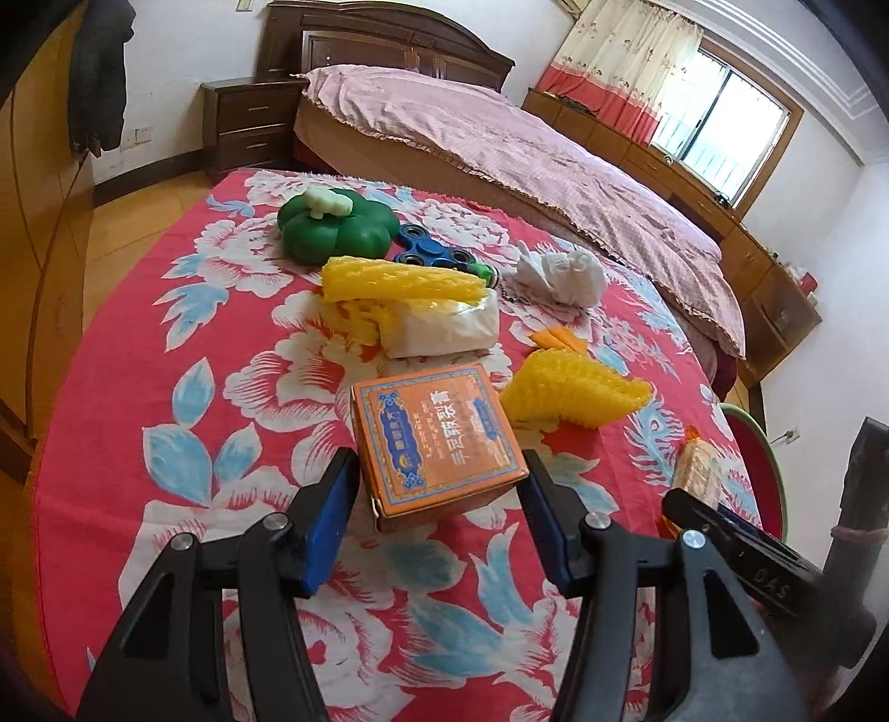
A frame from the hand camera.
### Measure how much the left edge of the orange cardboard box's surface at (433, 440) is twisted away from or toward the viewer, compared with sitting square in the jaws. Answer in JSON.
{"direction": "toward", "degrees": 7}

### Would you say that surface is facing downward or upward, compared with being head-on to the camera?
Up.

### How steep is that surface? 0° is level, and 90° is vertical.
11 degrees.

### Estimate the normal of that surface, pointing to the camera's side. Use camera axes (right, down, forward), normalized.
(0.14, -0.57, -0.81)

